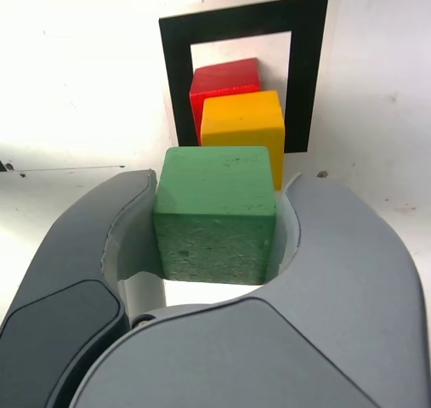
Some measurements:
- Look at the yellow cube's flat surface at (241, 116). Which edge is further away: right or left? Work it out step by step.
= Normal (right, down, forward): [-0.10, -0.69, -0.71]
Result: the left edge
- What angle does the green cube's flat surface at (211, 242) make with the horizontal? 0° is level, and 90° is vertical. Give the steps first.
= Normal (right, down, forward): [-0.05, 0.62, -0.78]
Up: [-0.04, 0.68, -0.74]
Result: 4°
